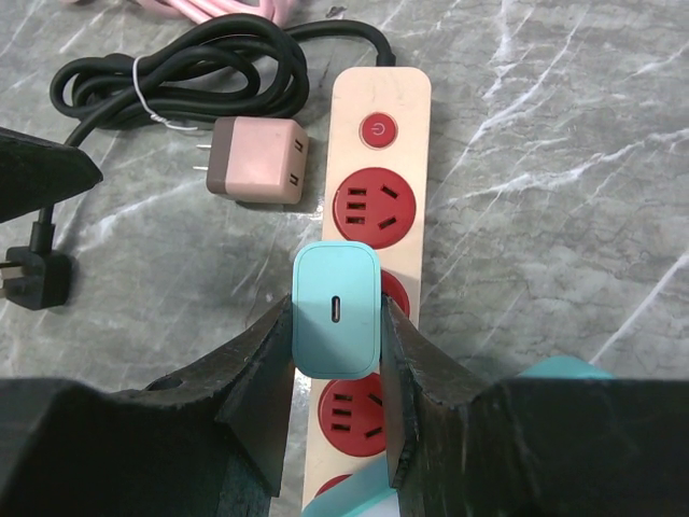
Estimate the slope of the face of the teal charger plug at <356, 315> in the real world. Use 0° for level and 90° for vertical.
10°
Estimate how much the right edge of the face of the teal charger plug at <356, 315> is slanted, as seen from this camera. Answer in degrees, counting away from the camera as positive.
-4
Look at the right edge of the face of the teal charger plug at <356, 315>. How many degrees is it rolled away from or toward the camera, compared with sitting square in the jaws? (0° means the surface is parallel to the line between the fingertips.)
4° toward
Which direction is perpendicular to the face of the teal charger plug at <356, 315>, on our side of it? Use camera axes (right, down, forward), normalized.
x=-0.10, y=-0.14, z=-0.99
